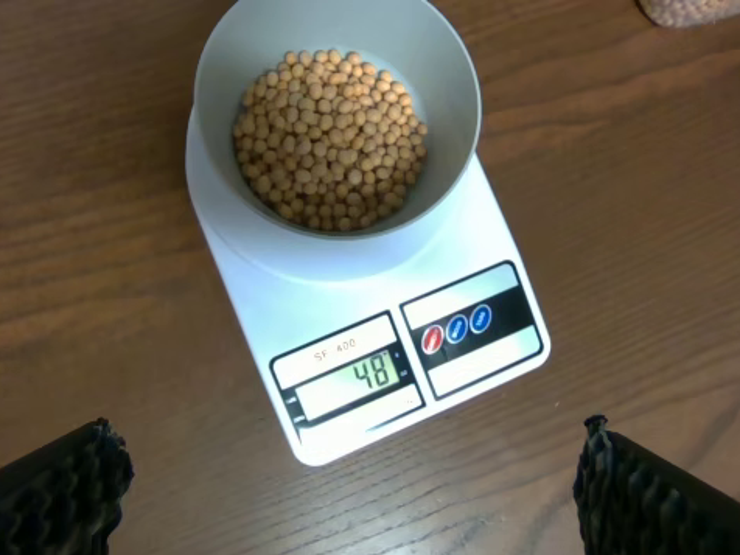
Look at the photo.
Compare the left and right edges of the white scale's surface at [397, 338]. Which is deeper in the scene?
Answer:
right
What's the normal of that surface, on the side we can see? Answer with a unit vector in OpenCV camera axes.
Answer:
(0.17, -0.01, -0.98)
